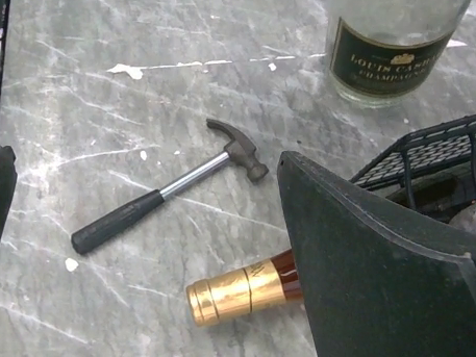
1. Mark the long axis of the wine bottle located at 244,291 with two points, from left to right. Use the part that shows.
189,308 and 300,274
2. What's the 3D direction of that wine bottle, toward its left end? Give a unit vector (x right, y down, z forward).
[-0.95, 0.30, -0.12]
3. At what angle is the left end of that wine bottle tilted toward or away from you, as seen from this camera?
toward by 3°
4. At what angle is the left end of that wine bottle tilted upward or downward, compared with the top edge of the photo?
down by 17°
